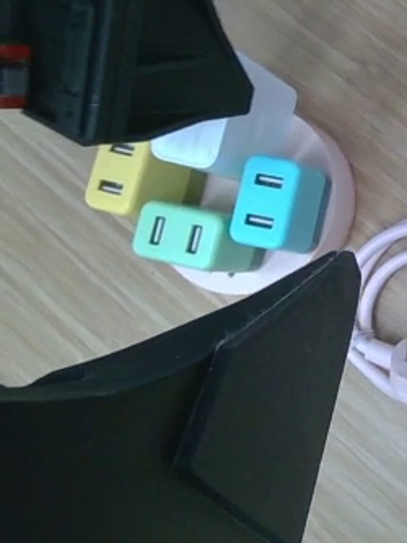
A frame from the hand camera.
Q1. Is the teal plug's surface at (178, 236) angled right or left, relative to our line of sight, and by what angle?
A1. Left by 33 deg.

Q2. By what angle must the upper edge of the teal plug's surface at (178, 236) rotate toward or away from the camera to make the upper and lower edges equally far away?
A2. Turn it toward the camera by 4 deg.

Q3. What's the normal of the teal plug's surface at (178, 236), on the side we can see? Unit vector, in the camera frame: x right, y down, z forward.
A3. (-0.52, -0.02, -0.85)

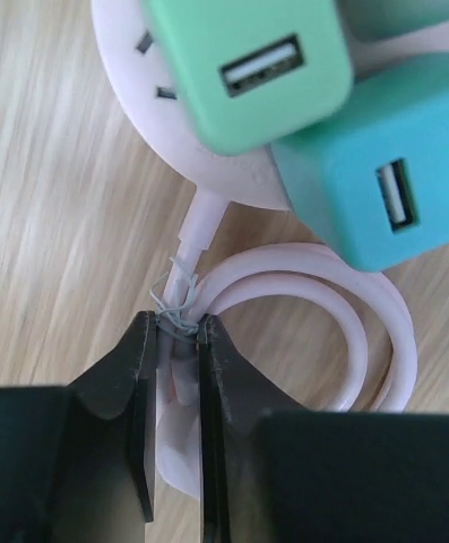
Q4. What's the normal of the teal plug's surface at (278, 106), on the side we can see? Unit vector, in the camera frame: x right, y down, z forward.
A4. (0.17, 0.45, -0.88)

